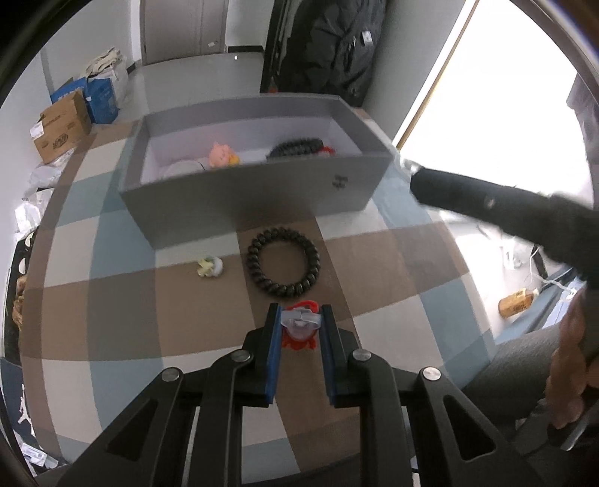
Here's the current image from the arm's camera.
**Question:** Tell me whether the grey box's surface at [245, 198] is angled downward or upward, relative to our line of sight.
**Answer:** Down.

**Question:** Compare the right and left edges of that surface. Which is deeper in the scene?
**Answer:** Right.

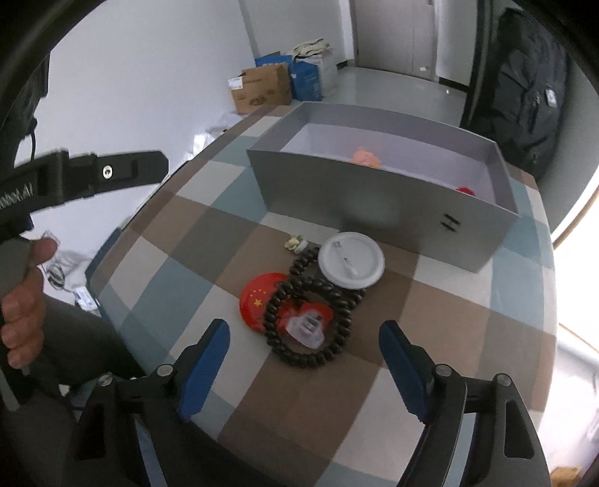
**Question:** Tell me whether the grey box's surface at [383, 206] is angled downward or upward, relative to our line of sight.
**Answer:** Down.

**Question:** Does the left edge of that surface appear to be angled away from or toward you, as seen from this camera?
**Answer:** Away.

